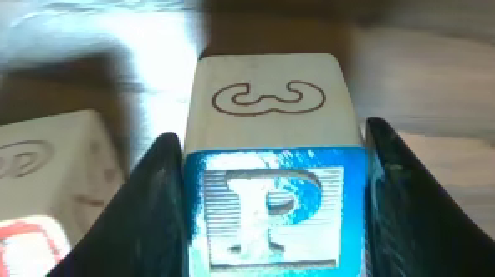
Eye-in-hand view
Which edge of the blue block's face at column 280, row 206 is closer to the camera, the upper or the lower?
upper
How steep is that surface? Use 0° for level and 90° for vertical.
5°
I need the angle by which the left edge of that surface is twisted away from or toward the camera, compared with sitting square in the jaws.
3° toward
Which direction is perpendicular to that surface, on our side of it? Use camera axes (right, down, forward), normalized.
[0.02, 0.54, -0.84]
